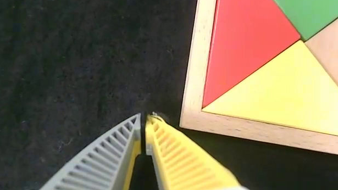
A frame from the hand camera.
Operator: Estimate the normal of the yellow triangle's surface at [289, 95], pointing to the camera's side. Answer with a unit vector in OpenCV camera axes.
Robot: (0.04, -0.05, -1.00)
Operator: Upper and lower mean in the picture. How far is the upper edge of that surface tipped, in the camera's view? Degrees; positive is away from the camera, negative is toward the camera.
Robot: 4
